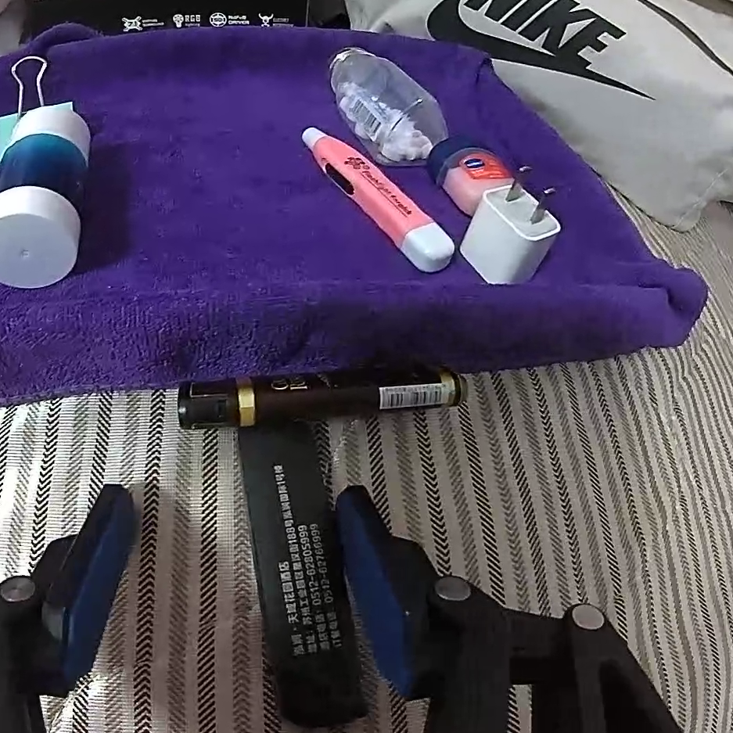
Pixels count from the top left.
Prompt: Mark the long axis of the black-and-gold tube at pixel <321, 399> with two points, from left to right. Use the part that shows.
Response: <178, 409> and <463, 388>

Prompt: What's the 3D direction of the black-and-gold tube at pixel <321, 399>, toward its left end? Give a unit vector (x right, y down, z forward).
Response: x=-0.95, y=0.06, z=-0.31

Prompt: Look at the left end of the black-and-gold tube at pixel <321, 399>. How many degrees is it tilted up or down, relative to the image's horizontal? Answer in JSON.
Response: {"direction": "down", "degrees": 4}

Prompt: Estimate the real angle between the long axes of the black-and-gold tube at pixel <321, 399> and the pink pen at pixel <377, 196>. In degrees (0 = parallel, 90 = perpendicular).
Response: 68°

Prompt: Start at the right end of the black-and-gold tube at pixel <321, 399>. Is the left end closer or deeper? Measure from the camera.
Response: closer

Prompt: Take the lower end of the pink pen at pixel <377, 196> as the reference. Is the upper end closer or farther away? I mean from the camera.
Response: farther away

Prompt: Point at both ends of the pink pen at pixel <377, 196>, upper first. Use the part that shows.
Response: <306, 128> and <444, 268>

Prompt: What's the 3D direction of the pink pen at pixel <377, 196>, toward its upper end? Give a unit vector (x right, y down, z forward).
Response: x=-0.54, y=-0.78, z=0.31

